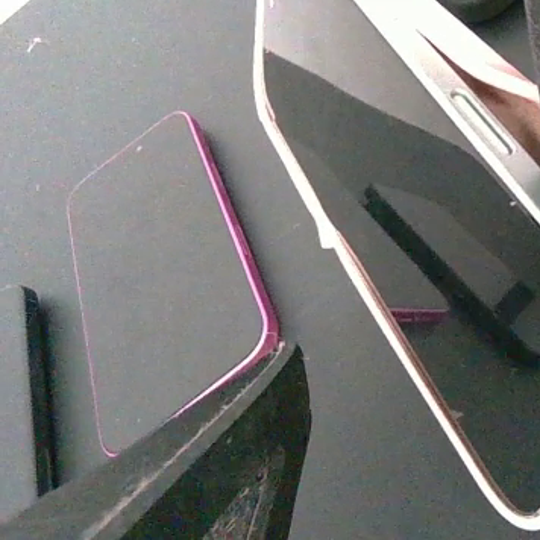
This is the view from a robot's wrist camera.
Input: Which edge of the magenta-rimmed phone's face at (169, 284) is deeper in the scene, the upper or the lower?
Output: The upper edge
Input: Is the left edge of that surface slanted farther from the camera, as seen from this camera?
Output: Yes
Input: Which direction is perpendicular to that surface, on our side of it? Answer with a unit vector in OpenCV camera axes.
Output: (-0.59, -0.39, -0.71)
